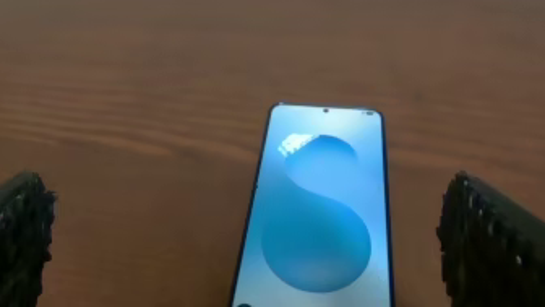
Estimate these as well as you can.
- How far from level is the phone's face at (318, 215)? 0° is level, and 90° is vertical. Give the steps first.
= Normal (right, down, forward): x=-0.03, y=-0.69, z=-0.72
Up: x=-0.02, y=-0.69, z=-0.72
Result: 0°
